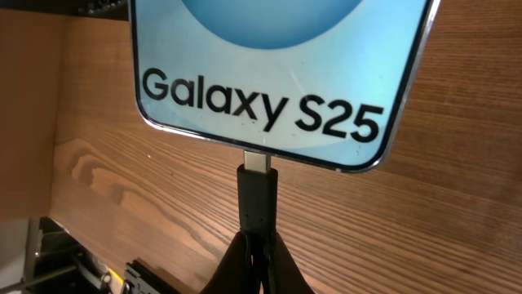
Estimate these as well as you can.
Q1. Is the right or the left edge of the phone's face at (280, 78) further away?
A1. The left edge

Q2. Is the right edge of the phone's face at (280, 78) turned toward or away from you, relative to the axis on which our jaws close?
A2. Toward me

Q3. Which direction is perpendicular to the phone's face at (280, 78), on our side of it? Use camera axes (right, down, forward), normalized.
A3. x=-0.31, y=0.29, z=-0.90

